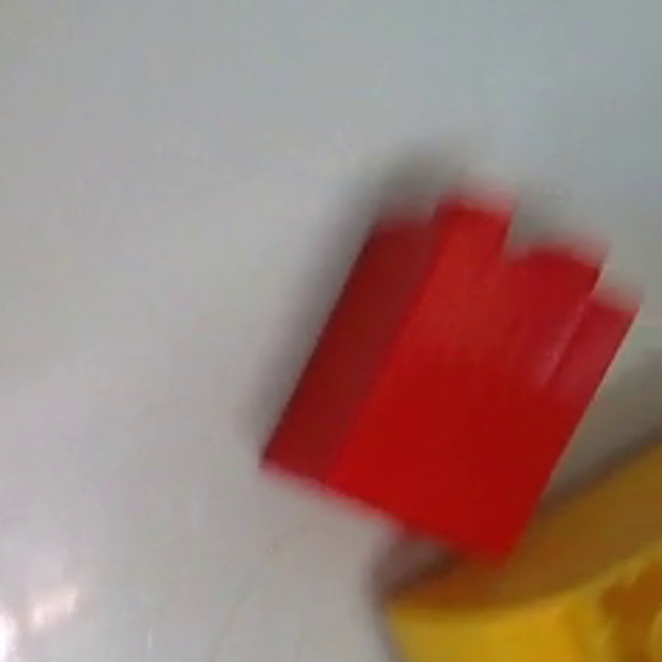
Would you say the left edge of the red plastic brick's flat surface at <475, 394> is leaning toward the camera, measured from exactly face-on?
yes
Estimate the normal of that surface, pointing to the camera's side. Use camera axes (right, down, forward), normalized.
[0.56, 0.09, -0.83]
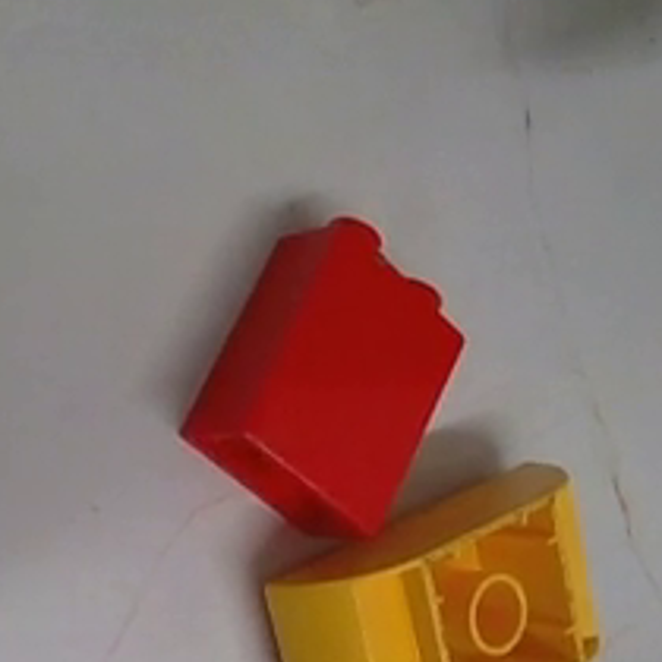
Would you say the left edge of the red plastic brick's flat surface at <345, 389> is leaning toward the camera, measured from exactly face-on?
yes
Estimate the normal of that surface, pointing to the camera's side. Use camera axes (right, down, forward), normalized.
[0.66, -0.10, -0.75]
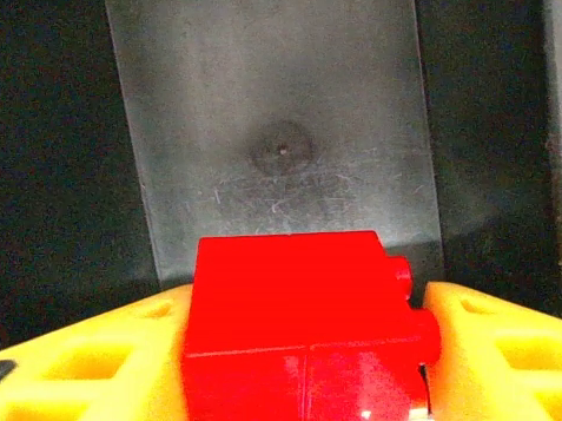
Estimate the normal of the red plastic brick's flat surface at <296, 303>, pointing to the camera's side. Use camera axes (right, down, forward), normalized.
[-0.02, -0.85, -0.53]
